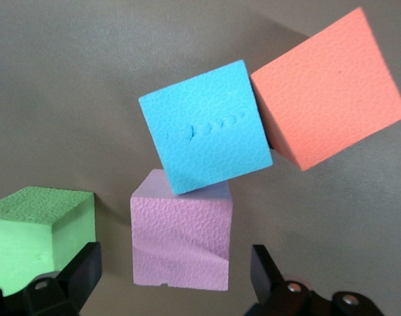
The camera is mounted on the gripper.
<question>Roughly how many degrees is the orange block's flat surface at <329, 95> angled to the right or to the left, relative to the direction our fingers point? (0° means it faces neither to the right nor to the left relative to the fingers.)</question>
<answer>5 degrees left</answer>
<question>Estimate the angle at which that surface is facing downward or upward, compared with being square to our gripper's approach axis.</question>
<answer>6 degrees down</answer>
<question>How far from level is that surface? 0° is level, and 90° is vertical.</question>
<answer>1 degree</answer>
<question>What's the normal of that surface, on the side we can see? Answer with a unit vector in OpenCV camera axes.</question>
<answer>(-0.05, 0.19, -0.98)</answer>
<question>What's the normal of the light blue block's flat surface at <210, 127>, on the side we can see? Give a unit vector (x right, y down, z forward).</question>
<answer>(-0.05, 0.19, -0.98)</answer>
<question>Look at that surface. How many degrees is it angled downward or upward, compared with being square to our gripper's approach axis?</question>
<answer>7 degrees down</answer>
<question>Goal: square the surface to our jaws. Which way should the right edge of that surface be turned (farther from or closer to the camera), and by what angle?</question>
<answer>turn it 5 degrees farther from the camera</answer>
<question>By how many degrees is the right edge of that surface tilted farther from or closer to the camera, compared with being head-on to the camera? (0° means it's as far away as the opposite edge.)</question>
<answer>1 degree closer</answer>
